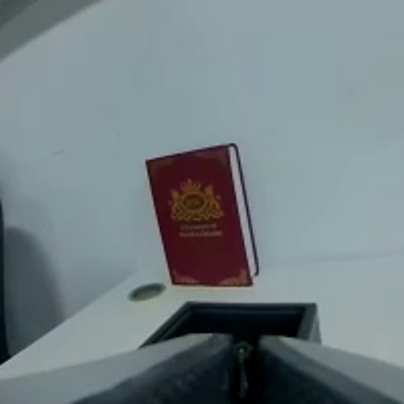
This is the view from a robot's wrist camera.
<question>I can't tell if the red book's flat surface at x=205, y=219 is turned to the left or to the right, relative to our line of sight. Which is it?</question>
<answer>To the left.</answer>
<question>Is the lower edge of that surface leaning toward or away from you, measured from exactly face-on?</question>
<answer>Away from me.</answer>
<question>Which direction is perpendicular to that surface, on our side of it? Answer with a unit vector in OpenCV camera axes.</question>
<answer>(-0.49, 0.20, -0.85)</answer>
